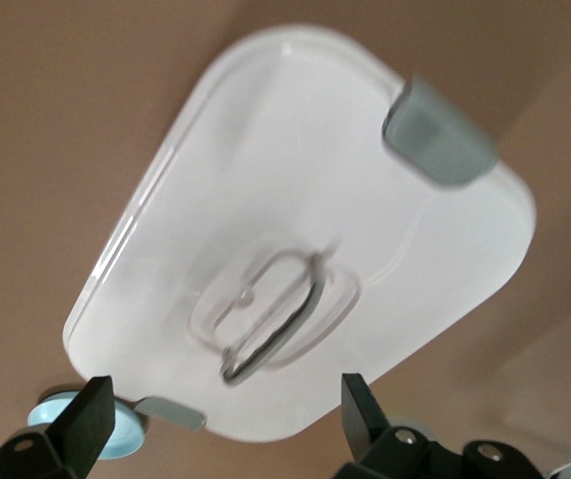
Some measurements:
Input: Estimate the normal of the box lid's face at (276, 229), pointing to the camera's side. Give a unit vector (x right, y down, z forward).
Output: [0.06, 0.55, -0.83]
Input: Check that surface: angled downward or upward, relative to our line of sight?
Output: down
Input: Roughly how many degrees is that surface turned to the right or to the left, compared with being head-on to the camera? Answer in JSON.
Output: {"direction": "right", "degrees": 3}
